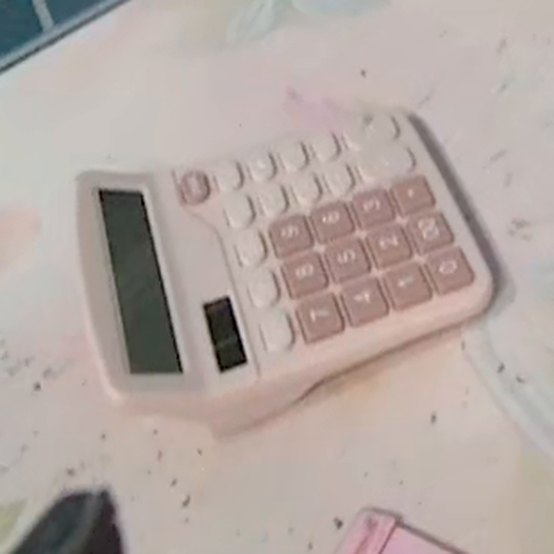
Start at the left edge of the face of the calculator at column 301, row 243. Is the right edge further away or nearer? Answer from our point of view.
Nearer

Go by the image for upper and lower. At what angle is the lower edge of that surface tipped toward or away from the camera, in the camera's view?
Toward by 46°

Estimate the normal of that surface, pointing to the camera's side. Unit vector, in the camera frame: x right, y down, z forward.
x=-0.12, y=-0.70, z=-0.70

